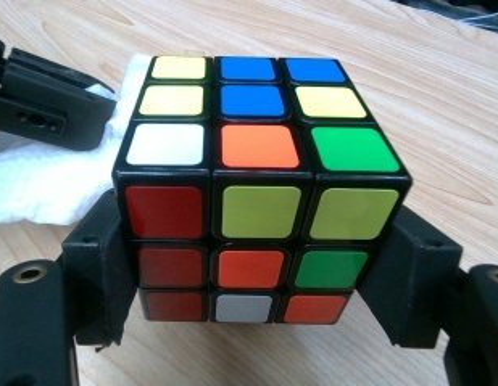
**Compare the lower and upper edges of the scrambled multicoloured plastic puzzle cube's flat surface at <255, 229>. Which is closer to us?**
upper

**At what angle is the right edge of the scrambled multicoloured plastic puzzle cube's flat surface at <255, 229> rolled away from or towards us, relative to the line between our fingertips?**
0 degrees

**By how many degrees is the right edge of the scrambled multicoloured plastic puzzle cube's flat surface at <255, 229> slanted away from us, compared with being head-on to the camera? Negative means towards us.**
8

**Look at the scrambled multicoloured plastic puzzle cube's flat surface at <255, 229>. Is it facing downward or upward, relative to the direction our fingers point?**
down

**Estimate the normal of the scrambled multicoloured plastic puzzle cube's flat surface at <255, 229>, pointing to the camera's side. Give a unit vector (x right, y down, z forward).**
[0.09, 0.64, -0.76]

